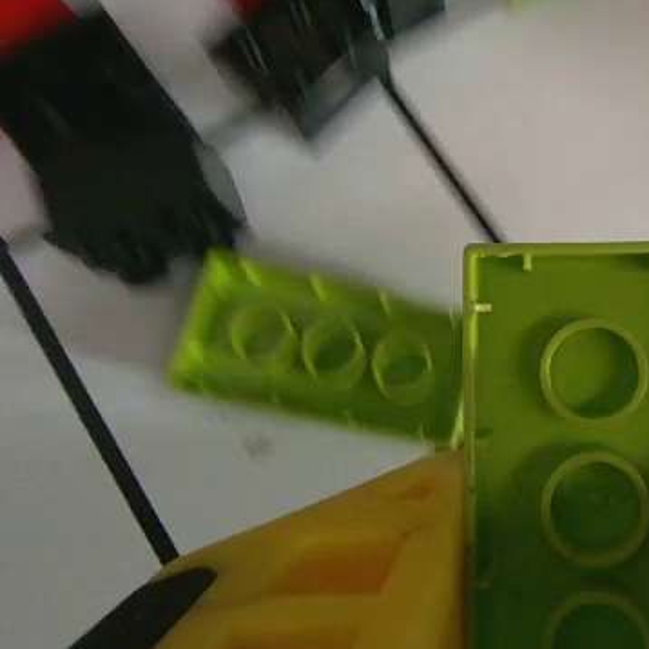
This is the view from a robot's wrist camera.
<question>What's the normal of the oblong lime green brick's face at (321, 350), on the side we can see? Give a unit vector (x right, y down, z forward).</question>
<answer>[-0.19, -0.19, -0.96]</answer>
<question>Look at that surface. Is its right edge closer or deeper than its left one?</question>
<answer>Closer</answer>
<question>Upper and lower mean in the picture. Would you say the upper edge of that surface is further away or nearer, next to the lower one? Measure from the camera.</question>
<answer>Further away</answer>
